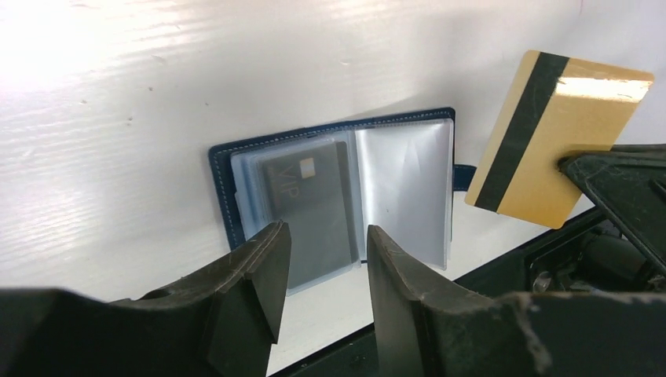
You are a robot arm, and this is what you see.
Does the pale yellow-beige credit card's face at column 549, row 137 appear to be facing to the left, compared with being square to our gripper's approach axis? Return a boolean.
true

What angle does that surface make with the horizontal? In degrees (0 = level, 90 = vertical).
44°

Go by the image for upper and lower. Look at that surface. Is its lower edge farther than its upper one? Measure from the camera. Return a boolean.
true

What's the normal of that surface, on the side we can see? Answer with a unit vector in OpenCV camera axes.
[-0.30, 0.41, -0.86]

